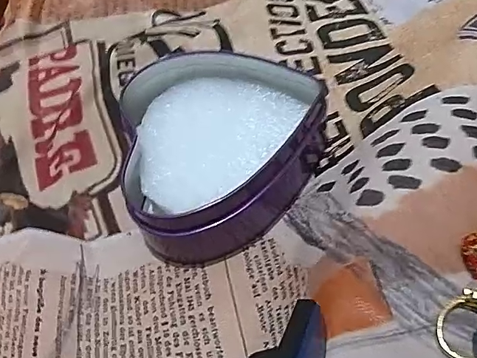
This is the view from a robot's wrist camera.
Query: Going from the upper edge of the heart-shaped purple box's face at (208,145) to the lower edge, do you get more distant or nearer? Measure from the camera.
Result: Nearer.
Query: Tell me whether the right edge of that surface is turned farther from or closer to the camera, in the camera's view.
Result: Closer to the camera.
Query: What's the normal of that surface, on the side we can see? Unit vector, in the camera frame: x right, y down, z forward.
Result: x=-0.20, y=-0.61, z=-0.77
